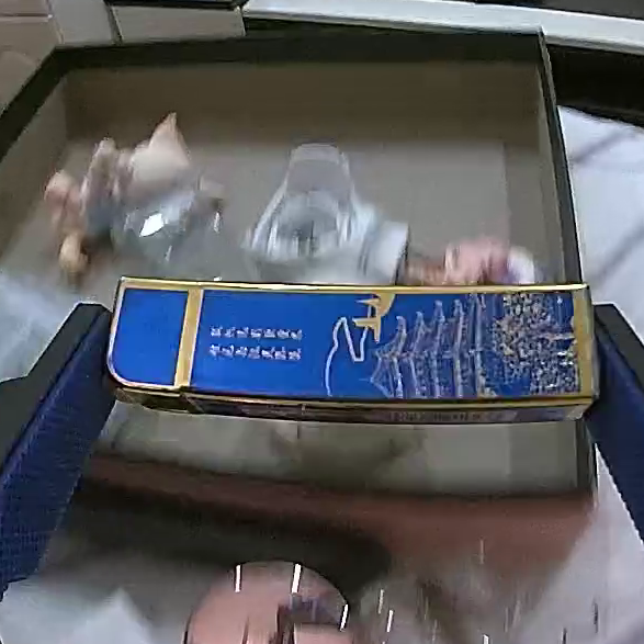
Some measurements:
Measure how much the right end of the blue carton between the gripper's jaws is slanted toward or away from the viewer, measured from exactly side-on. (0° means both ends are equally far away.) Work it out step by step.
Ends: right column 596, row 351; left column 109, row 341
Axis, left to right (right, down, forward): x=0.99, y=0.02, z=-0.14
Result: 6° toward
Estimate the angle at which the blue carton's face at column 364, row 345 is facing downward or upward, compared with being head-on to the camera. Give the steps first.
Normal (right, down, forward): x=-0.12, y=-0.30, z=-0.95
Result: 15° up
